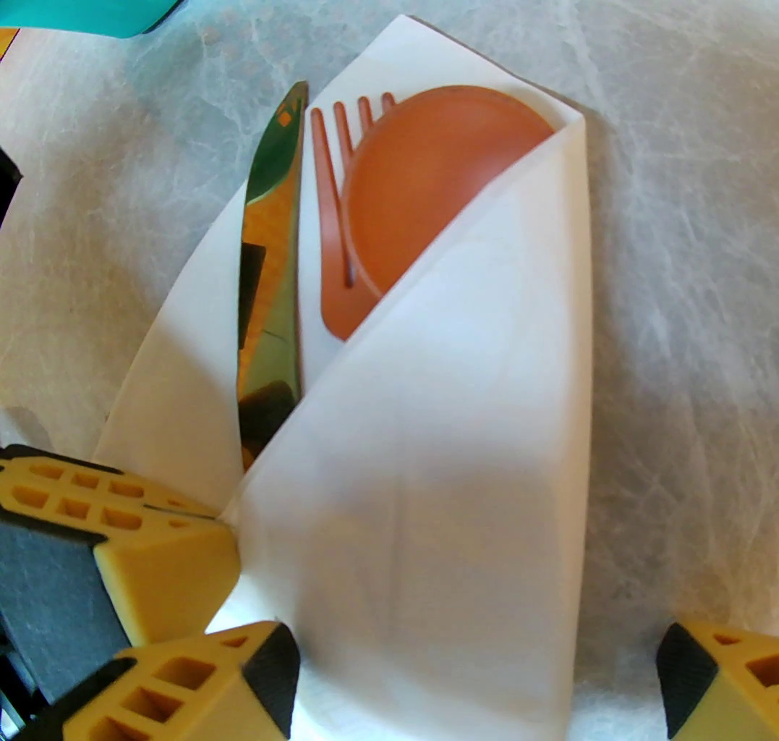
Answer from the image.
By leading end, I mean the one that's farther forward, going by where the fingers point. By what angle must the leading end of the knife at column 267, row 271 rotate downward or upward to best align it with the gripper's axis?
turn it 65° downward
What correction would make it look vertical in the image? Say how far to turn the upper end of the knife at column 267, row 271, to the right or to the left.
turn it 3° to the left
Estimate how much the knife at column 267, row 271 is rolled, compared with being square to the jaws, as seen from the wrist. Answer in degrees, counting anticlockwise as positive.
0
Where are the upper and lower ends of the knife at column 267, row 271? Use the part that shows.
column 291, row 80 and column 268, row 468
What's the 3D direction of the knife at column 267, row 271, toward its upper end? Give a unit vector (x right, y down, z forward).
x=-0.01, y=-1.00, z=0.01
